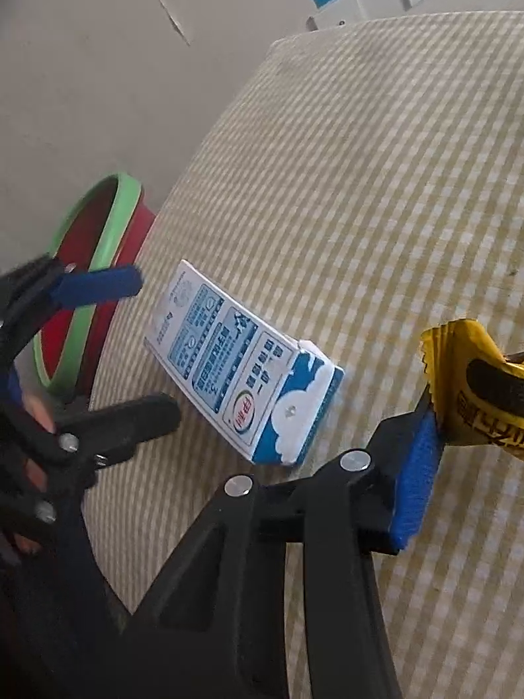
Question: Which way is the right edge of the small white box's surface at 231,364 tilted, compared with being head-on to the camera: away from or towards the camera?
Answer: towards

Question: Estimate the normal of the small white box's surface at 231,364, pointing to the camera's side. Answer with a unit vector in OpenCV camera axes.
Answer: x=-0.64, y=-0.27, z=-0.72

